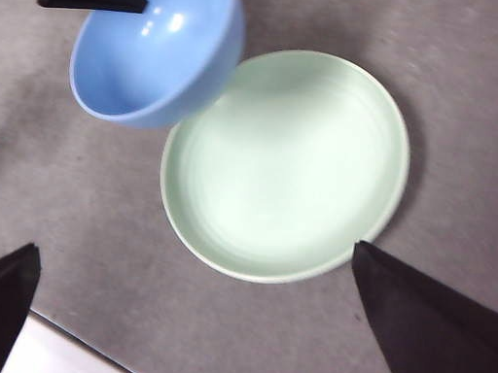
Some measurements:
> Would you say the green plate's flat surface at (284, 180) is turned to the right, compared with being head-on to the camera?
no
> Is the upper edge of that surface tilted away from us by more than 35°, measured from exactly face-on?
no
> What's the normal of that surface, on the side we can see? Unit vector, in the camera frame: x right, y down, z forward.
x=-0.28, y=-0.33, z=-0.90
